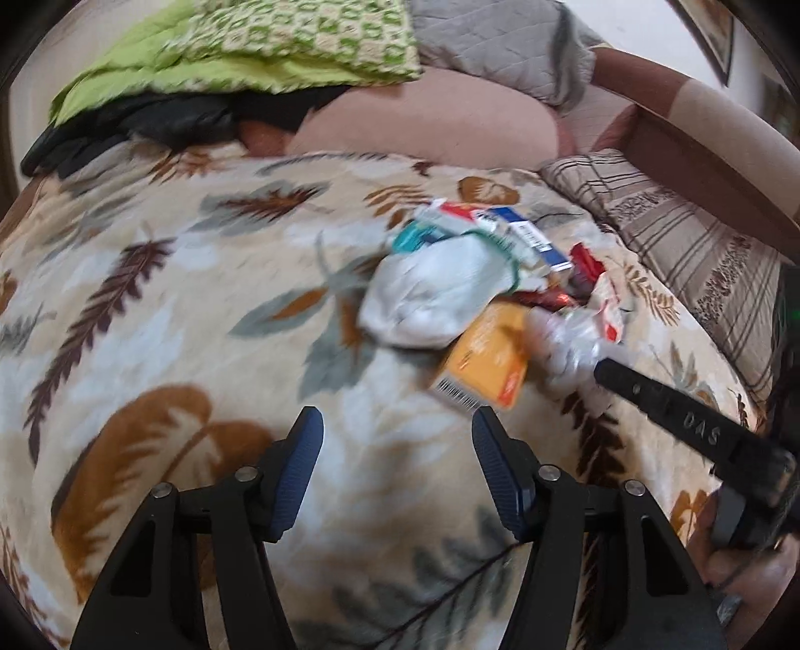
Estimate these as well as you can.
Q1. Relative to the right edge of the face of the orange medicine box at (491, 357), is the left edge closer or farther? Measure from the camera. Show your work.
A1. Normal (right, down, forward): (0.25, -0.63, -0.73)
Result: closer

